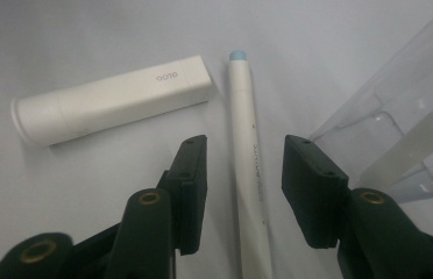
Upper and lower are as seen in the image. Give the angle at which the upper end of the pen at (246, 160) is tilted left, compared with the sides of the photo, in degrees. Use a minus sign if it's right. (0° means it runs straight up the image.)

5

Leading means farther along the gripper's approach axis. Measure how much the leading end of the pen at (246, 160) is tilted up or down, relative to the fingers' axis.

Up by 51°

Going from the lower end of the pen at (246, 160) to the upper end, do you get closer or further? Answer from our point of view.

Further

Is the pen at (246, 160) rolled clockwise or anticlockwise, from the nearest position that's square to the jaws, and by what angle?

Anticlockwise by 3°

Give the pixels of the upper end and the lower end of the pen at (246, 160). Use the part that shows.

(237, 51) and (256, 278)

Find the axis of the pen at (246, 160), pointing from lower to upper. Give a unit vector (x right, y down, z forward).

(-0.04, -0.93, 0.36)

